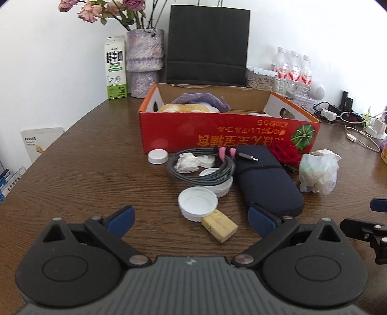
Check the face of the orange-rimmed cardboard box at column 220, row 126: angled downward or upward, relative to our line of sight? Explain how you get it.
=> Normal (right, down, forward): [0.08, 0.60, -0.79]
Result: down
